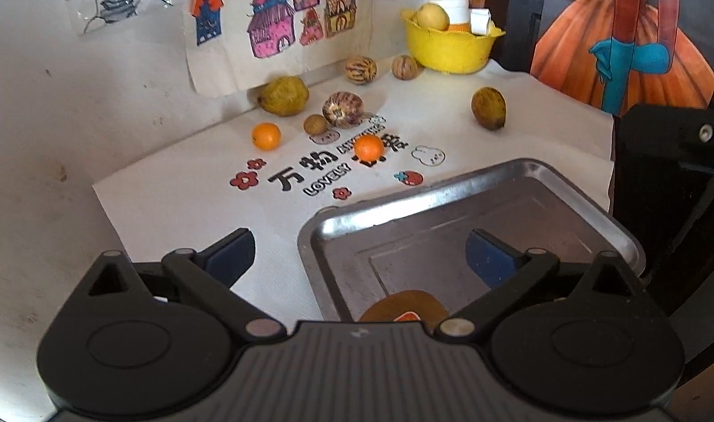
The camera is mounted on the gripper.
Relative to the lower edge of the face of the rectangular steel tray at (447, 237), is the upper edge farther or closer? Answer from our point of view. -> farther
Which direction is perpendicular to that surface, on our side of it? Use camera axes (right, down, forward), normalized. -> (0.02, -0.71, -0.70)
